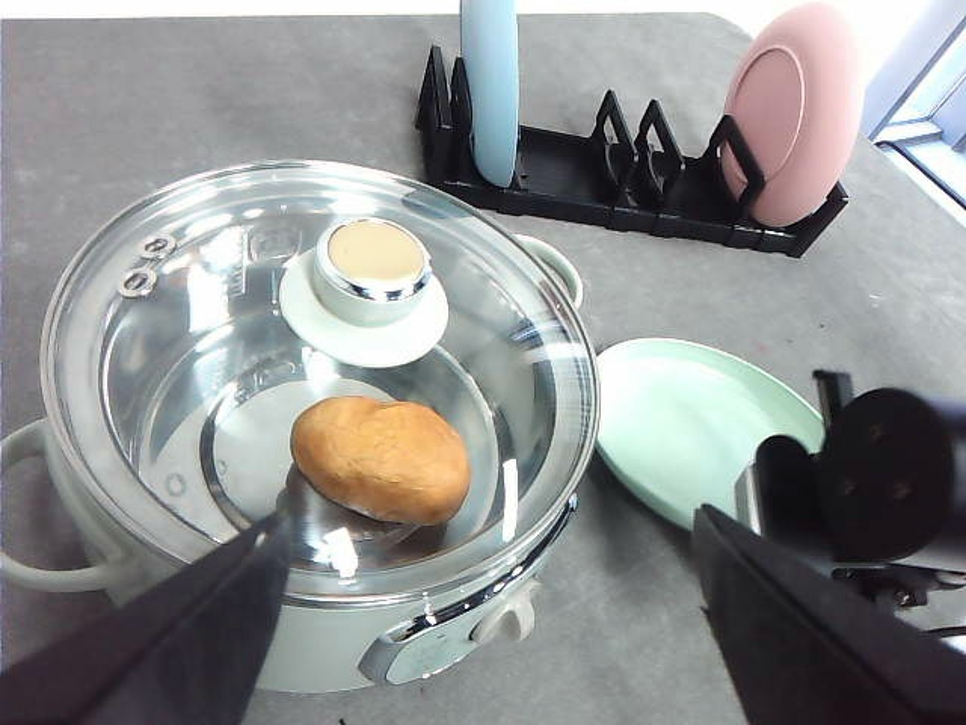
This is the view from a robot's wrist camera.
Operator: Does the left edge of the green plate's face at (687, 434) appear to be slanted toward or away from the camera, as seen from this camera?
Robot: toward the camera
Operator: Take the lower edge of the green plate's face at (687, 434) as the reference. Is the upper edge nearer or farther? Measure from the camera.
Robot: farther
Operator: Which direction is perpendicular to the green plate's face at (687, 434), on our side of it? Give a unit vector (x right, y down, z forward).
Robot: [0.27, -0.60, -0.75]
